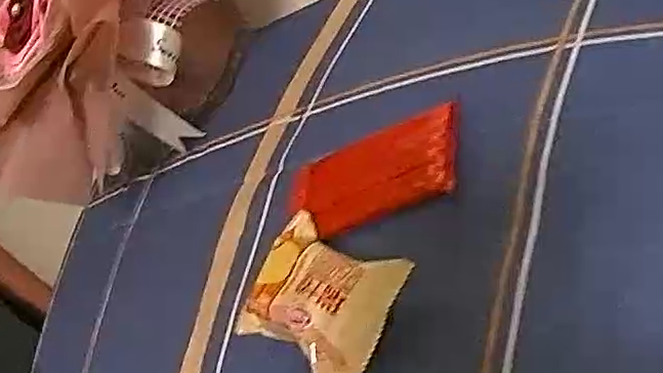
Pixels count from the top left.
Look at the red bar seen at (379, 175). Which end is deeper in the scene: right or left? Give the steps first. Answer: Ends: right (469, 136); left (292, 219)
Axis, left to right (right, down, forward): (0.73, -0.32, -0.60)
Result: The left end.
